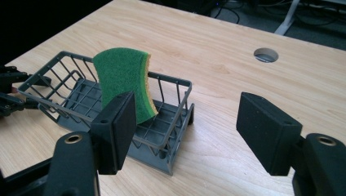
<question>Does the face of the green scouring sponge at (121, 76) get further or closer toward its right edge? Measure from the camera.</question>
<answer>closer</answer>
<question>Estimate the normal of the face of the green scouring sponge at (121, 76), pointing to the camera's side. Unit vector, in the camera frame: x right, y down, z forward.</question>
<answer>x=-0.30, y=0.16, z=-0.94</answer>
